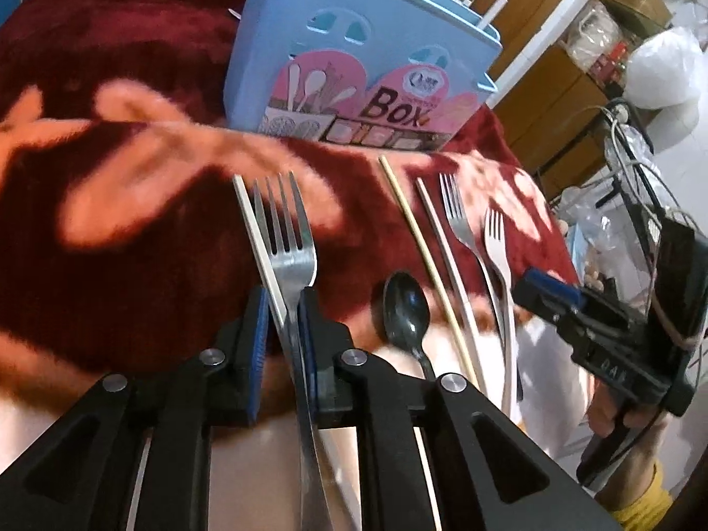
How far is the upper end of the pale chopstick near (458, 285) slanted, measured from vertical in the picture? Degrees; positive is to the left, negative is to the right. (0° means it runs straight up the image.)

17

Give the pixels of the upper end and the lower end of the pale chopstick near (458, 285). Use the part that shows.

(418, 177) and (485, 394)

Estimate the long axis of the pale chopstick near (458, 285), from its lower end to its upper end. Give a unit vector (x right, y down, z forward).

[-0.25, -0.93, 0.26]

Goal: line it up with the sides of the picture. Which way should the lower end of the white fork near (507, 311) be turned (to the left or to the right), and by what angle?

turn it left by 6 deg

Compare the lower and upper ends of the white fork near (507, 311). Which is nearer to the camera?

lower

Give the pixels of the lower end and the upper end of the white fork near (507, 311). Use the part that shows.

(510, 416) and (489, 207)

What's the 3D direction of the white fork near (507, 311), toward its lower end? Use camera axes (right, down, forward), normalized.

[-0.04, 0.90, -0.44]

